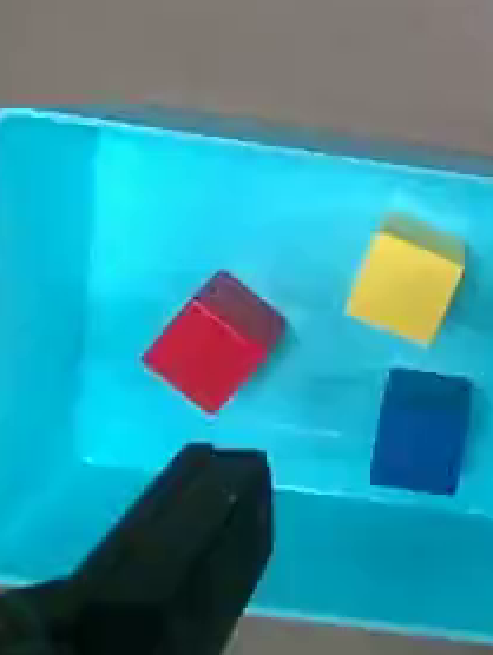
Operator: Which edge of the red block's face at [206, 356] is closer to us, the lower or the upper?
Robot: The upper edge.
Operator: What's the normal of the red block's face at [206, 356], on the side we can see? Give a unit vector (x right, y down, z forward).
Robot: (-0.25, 0.35, -0.90)
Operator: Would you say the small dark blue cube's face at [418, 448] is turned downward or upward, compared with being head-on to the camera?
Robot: Downward.
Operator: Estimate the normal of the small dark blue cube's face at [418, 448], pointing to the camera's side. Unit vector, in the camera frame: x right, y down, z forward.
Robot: (-0.21, 0.27, -0.94)
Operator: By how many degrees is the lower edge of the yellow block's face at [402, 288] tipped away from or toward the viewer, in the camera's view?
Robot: Away from the viewer by 16°.
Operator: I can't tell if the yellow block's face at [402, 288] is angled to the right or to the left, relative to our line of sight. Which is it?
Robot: To the left.
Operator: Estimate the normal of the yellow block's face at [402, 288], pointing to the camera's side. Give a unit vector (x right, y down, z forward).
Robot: (-0.29, 0.31, -0.90)
